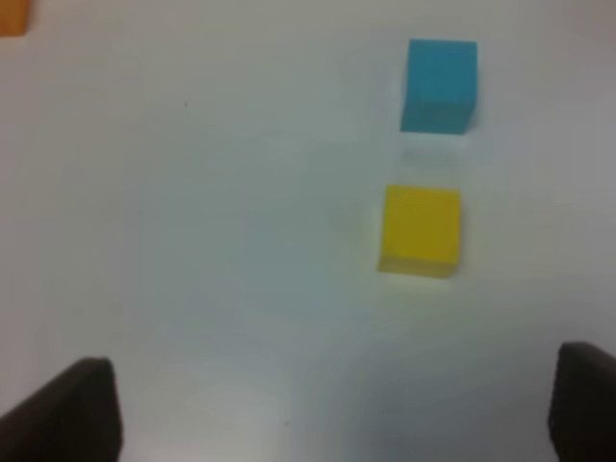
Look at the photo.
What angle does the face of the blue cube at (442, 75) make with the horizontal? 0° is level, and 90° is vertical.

3 deg.

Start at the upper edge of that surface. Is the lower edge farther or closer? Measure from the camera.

Closer.

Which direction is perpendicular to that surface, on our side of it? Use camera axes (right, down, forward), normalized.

[-0.05, -0.29, -0.96]

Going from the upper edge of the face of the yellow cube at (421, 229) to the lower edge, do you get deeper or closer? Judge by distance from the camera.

Closer.

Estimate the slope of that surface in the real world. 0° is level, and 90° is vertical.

1 deg.

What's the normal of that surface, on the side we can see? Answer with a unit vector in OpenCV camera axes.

[-0.03, -0.32, -0.95]

